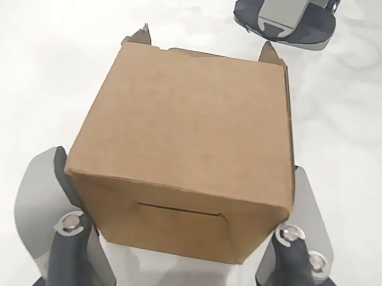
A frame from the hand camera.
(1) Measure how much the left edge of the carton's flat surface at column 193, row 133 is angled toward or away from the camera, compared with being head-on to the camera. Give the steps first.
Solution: Normal (right, down, forward): [0.08, -0.61, -0.79]
Result: toward by 7°
